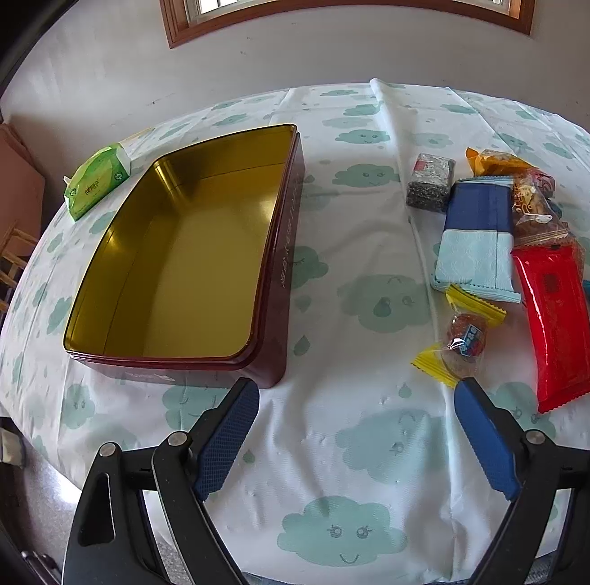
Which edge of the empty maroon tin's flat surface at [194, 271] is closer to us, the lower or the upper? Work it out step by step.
Normal (right, down, forward): x=-0.20, y=-0.52, z=-0.83
Result: The lower edge.
